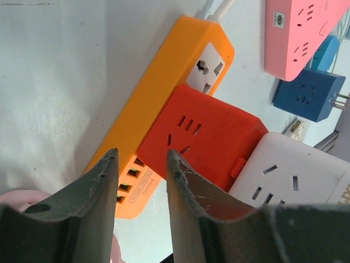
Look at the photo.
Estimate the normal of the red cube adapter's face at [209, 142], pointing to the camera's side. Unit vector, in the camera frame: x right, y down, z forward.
[-0.47, -0.32, -0.82]
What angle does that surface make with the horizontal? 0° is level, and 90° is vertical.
89 degrees
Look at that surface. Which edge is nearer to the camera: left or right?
Right
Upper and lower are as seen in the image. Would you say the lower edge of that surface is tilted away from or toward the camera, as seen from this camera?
Toward
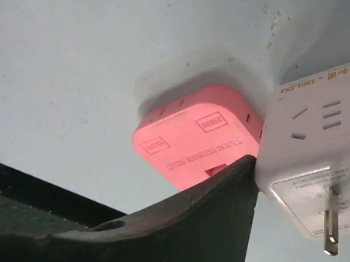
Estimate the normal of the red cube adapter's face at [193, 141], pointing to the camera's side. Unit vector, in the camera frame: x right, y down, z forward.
[-0.34, 0.64, -0.69]
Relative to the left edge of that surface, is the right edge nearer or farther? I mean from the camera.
Nearer
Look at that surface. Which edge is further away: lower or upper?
Lower
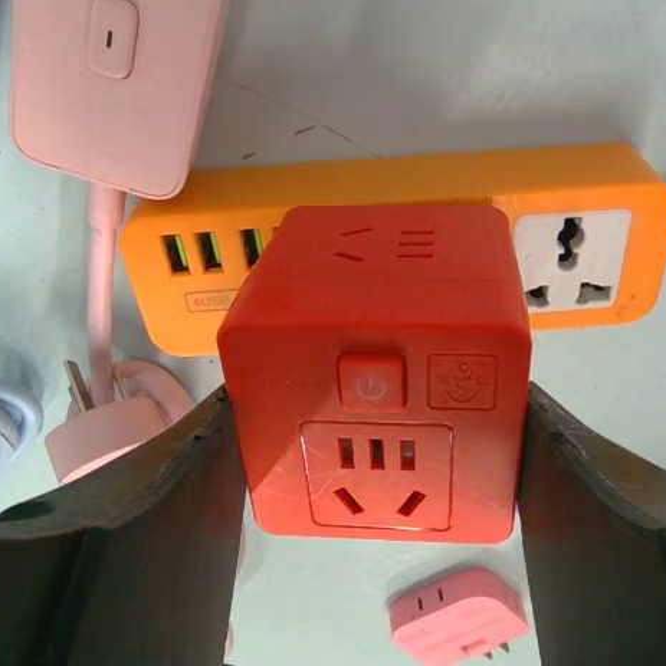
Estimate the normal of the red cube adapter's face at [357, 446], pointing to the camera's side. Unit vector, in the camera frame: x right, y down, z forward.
[-0.16, 0.51, -0.84]
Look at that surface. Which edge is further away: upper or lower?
Lower
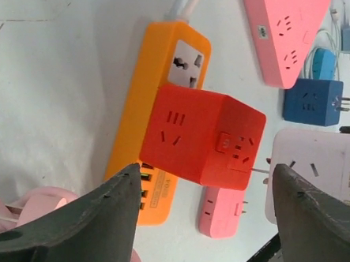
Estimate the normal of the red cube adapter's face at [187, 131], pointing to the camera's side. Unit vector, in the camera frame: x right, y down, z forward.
[-0.66, -0.21, -0.72]
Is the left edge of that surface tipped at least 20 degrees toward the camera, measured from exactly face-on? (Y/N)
N
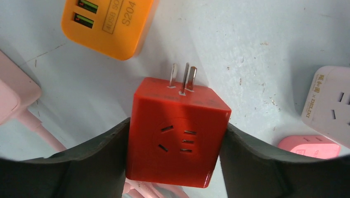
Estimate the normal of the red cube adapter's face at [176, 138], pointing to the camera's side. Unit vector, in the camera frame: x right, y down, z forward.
[0.04, 0.29, -0.95]
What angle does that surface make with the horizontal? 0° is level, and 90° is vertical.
0 degrees
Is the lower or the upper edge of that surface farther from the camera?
Lower
